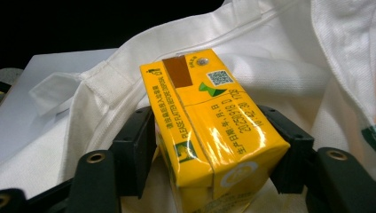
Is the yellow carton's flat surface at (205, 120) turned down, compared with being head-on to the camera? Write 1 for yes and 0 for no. 0
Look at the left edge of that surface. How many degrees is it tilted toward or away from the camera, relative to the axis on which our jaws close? away by 1°
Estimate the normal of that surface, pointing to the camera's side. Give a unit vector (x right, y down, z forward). x=-0.01, y=-0.57, z=-0.82
